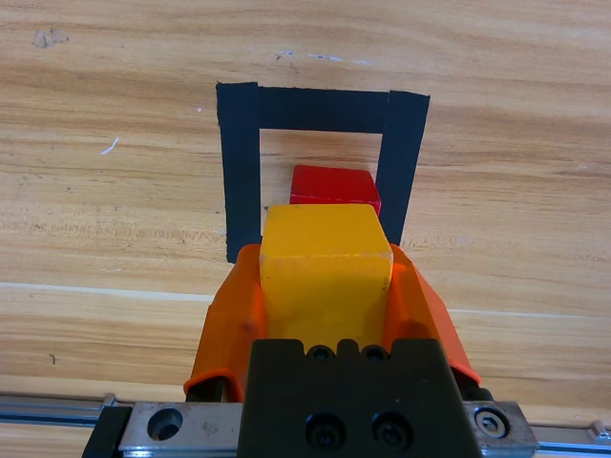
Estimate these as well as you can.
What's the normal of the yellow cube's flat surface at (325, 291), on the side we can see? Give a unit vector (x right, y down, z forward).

[0.01, 0.42, -0.91]

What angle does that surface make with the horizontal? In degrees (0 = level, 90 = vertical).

4°

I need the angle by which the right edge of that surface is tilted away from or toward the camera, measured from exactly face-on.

4° away

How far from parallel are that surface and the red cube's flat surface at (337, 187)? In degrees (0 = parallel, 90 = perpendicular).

87°

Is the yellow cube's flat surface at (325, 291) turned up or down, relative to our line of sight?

Down

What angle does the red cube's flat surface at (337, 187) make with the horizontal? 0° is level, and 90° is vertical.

89°

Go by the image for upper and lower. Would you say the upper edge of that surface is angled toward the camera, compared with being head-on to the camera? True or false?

False

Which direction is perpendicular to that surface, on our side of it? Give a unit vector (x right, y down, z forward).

[0.06, -0.88, -0.47]

